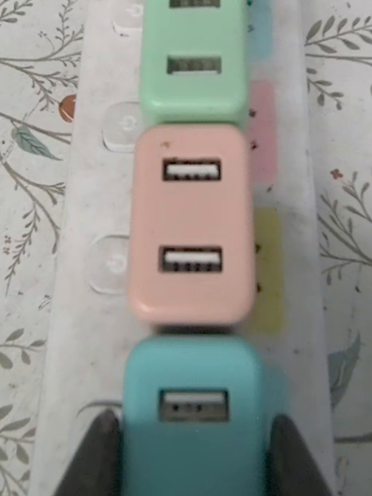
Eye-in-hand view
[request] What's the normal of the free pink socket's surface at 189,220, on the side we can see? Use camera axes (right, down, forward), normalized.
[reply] (-0.05, -0.24, -0.97)
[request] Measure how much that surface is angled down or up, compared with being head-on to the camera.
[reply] Up by 17 degrees.
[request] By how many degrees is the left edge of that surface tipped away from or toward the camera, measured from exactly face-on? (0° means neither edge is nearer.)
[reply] Away by 3 degrees.
